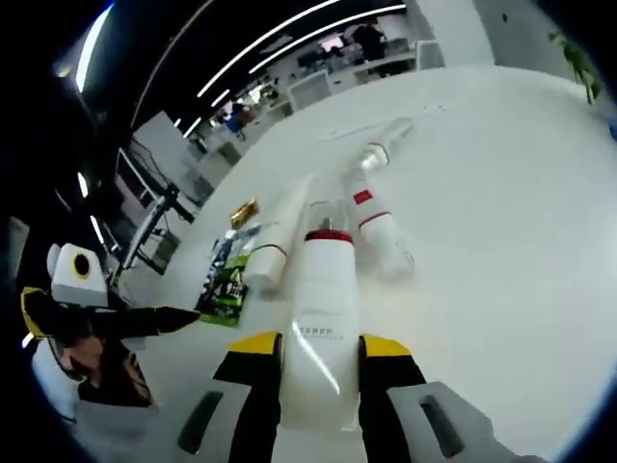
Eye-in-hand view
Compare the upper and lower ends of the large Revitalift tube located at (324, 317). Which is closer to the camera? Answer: lower
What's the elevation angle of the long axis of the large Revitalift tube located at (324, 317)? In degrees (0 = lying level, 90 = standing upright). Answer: 1 deg
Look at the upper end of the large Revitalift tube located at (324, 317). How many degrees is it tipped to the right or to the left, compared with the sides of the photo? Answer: 3 deg right
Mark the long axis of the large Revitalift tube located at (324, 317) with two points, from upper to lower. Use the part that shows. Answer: (330, 201) and (316, 430)
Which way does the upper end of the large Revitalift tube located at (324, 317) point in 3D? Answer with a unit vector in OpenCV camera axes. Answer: [0.10, -0.75, 0.65]
